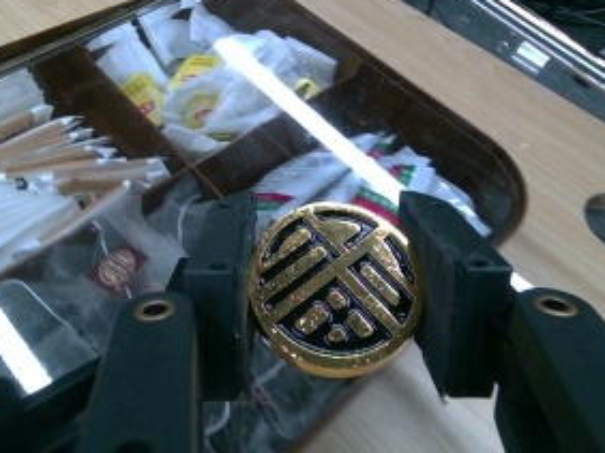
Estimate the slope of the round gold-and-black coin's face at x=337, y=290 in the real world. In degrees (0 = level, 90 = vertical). 7 degrees
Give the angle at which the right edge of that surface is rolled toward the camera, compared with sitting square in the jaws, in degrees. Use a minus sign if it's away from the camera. 2
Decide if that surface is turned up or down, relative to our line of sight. Up
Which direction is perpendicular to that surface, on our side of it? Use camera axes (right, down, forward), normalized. x=-0.01, y=-0.53, z=-0.85
